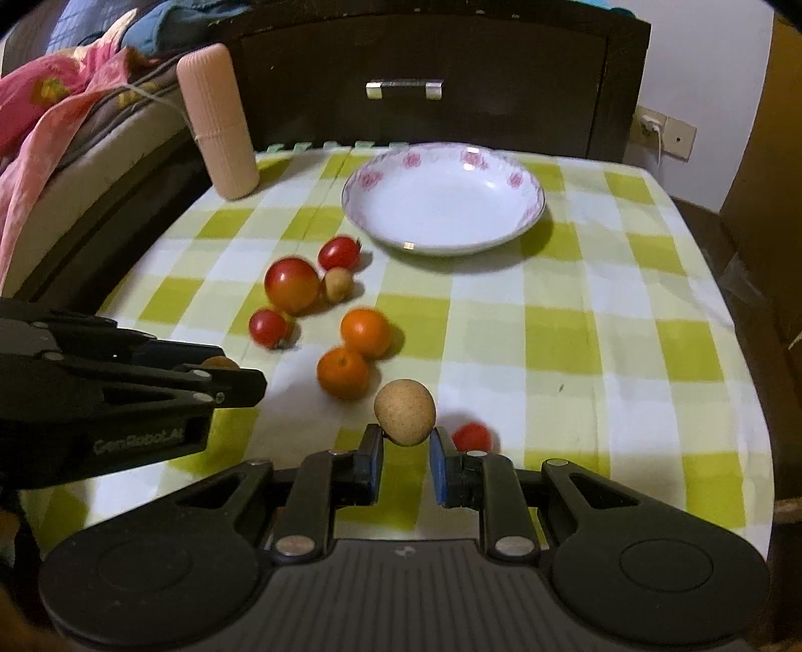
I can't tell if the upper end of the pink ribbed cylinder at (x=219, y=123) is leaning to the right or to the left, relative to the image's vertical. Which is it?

Left.

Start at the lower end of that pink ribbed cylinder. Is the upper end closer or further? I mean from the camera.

Closer.

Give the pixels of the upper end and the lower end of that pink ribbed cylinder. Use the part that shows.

(x=198, y=49) and (x=244, y=197)

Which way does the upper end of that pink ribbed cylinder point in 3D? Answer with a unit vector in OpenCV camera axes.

(-0.05, -0.60, -0.80)

